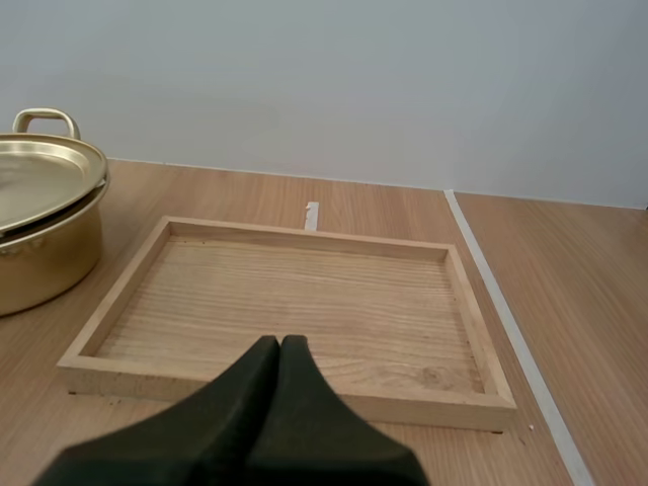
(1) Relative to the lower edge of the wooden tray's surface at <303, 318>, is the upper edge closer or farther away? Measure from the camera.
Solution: Farther away.
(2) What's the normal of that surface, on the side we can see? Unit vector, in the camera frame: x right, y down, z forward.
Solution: x=0.09, y=-0.81, z=-0.59
